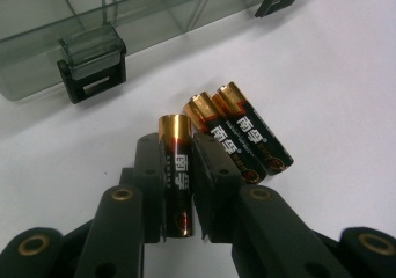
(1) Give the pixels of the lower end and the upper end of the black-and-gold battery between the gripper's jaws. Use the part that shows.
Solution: (181, 237) and (174, 114)
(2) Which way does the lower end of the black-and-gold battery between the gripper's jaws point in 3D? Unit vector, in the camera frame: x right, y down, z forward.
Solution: (0.08, 0.97, -0.22)
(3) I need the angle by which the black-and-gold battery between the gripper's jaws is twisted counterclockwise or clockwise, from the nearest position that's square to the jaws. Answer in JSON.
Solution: {"direction": "counterclockwise", "degrees": 3}
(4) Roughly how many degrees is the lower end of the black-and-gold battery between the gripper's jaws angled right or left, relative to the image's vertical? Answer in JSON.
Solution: {"direction": "right", "degrees": 4}
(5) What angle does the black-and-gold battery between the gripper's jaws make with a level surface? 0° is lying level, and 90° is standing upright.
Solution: 0 degrees
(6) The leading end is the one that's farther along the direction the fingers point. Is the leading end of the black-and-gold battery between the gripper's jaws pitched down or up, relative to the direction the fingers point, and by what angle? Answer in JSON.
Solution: {"direction": "up", "degrees": 59}
